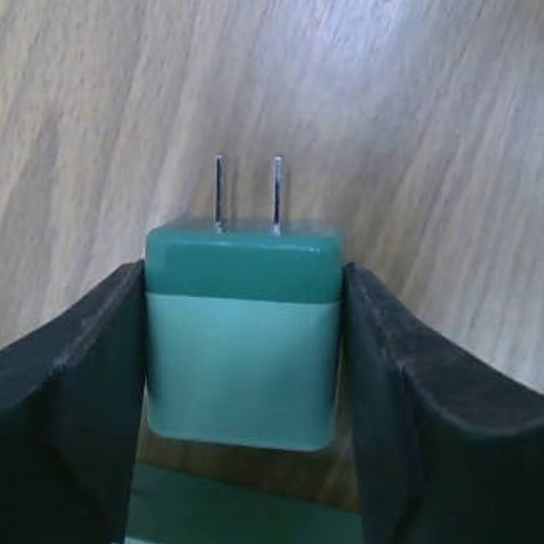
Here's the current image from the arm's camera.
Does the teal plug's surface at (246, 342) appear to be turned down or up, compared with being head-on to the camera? Down.
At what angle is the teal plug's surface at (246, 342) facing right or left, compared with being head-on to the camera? Left by 7°.
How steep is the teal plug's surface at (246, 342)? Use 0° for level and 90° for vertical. 4°.
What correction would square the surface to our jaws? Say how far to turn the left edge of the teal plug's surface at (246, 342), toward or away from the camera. Turn it toward the camera by 4°.
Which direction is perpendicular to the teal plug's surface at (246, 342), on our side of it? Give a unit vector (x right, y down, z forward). (-0.08, 0.21, -0.97)
